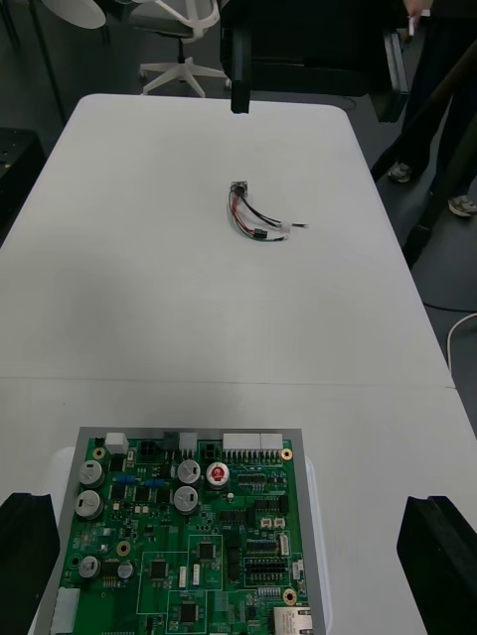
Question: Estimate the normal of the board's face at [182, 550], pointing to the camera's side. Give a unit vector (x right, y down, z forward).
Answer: [0.05, -0.59, -0.80]

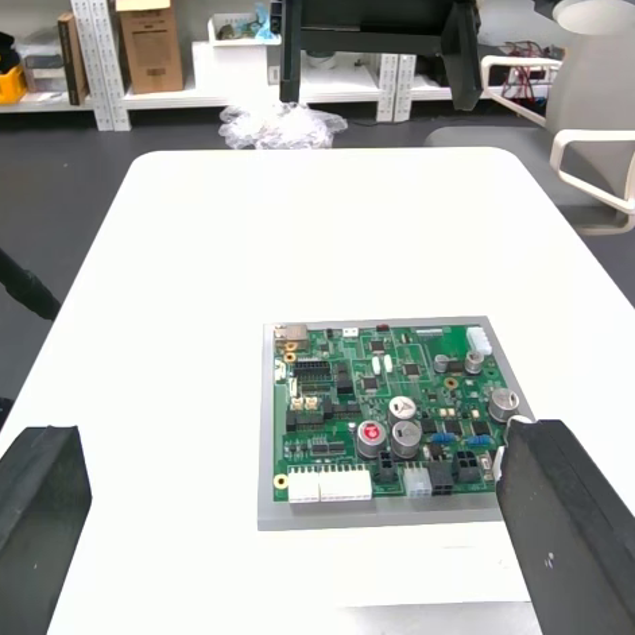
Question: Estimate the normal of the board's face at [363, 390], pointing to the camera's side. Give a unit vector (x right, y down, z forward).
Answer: [0.03, -0.71, -0.70]

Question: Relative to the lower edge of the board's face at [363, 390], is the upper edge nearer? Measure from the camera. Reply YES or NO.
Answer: NO

